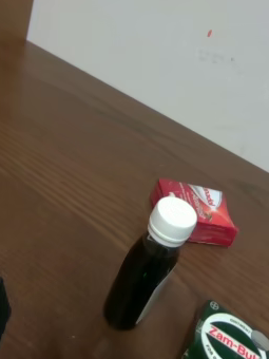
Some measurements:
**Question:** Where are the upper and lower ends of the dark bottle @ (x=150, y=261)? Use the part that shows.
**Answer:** (x=186, y=202) and (x=111, y=326)

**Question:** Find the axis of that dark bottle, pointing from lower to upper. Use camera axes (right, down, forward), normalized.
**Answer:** [0.39, -0.78, -0.48]

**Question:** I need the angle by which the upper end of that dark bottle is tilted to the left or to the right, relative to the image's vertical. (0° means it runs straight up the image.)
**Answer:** right by 31 degrees

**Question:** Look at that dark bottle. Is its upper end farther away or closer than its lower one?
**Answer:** closer

